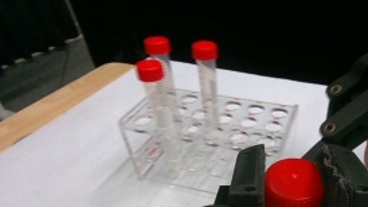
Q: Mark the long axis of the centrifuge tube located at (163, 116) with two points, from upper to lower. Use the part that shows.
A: (146, 60) and (178, 168)
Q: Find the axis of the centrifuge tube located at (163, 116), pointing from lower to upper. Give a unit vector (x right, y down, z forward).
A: x=-0.17, y=-0.85, z=-0.50
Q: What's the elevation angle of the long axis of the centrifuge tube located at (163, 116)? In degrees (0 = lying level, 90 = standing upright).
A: 88°
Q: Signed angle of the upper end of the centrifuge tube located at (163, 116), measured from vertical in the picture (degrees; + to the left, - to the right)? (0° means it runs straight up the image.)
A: 16
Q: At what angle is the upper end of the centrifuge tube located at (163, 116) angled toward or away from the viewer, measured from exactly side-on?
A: toward by 33°
